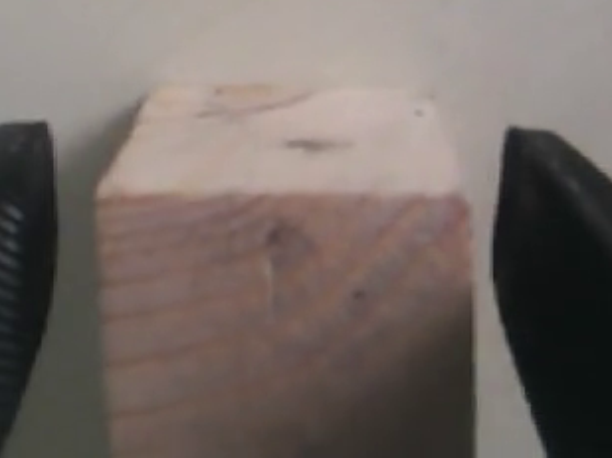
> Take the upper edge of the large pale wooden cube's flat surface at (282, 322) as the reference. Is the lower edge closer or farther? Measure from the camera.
farther
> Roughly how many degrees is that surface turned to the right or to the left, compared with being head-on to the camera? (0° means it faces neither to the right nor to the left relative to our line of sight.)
left by 2 deg
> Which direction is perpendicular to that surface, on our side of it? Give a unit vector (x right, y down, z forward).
(-0.01, 0.37, -0.93)
